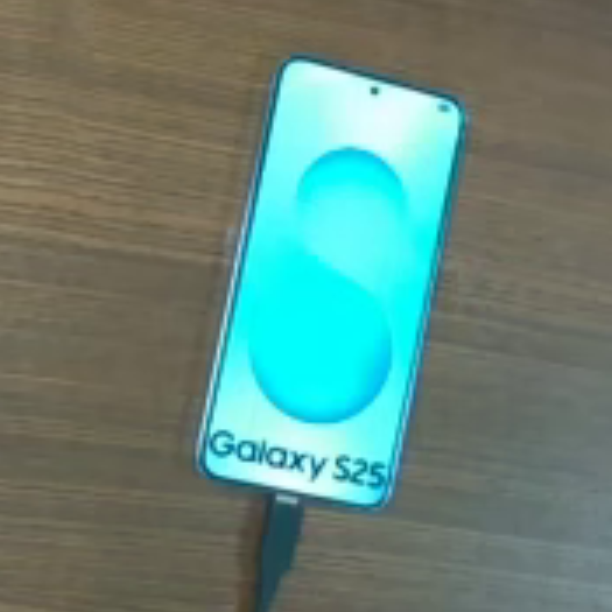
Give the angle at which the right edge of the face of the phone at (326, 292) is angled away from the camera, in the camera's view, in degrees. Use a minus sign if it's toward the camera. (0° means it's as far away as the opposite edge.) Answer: 18
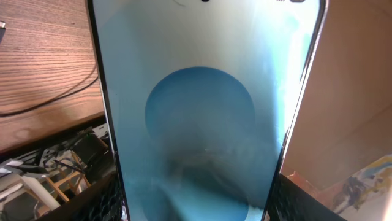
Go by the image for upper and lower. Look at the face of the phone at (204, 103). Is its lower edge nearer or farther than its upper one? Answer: farther
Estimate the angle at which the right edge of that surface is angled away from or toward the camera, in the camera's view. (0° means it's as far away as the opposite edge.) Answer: 0°
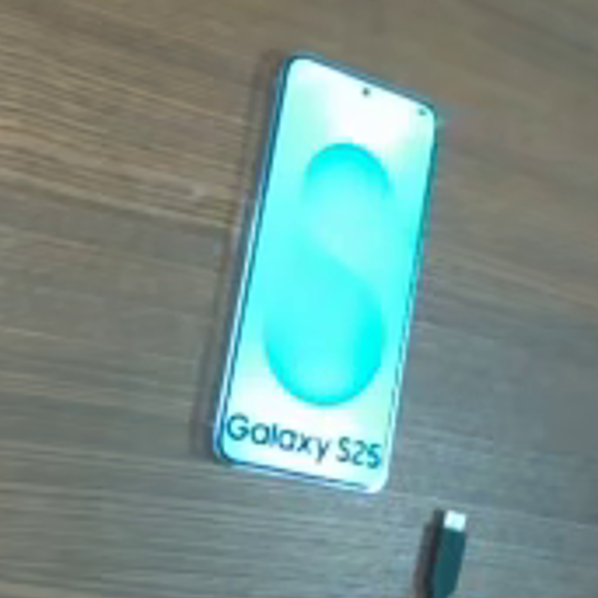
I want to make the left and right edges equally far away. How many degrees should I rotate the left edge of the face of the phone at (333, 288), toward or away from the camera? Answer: turn it 33° away from the camera
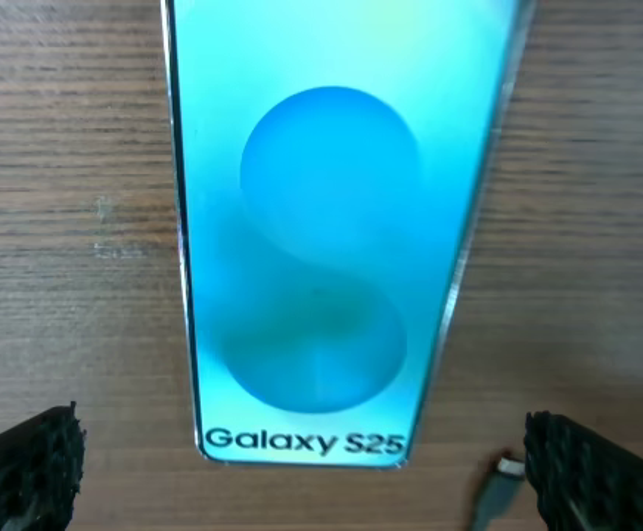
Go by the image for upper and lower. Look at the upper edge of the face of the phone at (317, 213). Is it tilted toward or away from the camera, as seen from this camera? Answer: toward the camera
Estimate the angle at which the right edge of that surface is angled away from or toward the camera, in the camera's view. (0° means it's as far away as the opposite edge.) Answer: 3° away from the camera
